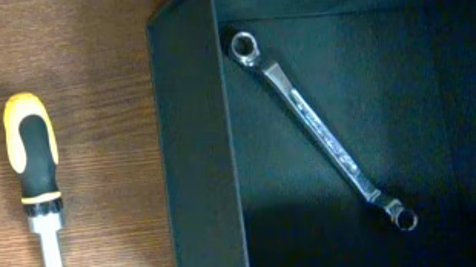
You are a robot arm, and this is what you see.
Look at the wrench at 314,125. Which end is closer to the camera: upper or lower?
upper
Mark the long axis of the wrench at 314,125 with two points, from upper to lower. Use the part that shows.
236,33 and 405,232
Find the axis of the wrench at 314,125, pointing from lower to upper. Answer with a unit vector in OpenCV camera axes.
[-0.58, -0.78, -0.24]
